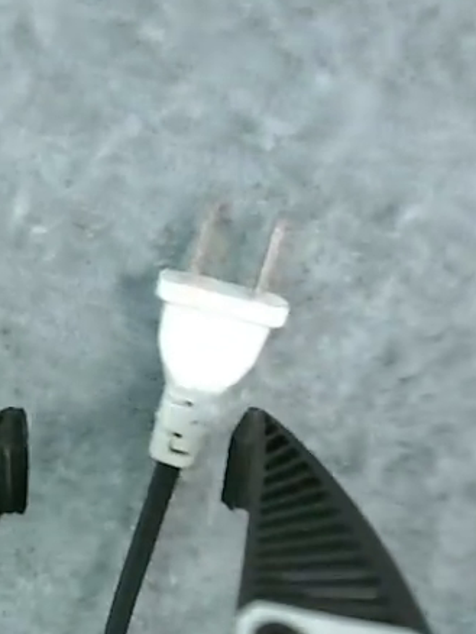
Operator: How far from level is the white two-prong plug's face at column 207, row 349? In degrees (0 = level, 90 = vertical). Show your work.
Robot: Normal (right, down, forward): [0.02, 0.45, -0.90]
Up: [-0.04, 0.45, -0.89]
Result: 3 degrees
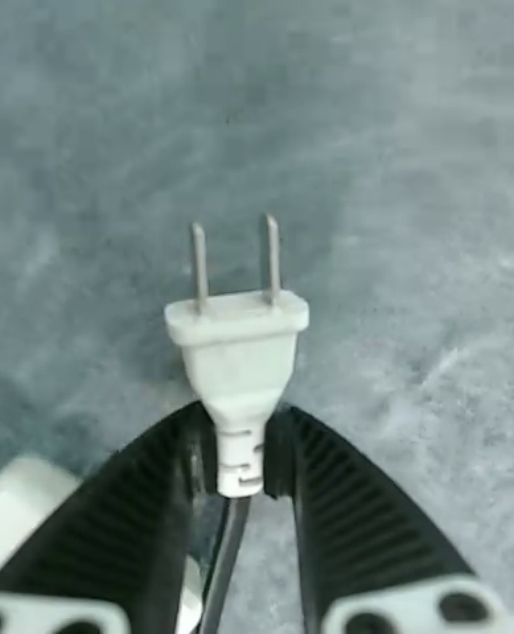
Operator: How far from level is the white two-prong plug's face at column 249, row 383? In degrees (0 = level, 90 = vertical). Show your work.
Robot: Normal (right, down, forward): [0.17, 0.33, -0.93]
Up: [-0.03, 0.13, -0.99]
Result: 17 degrees
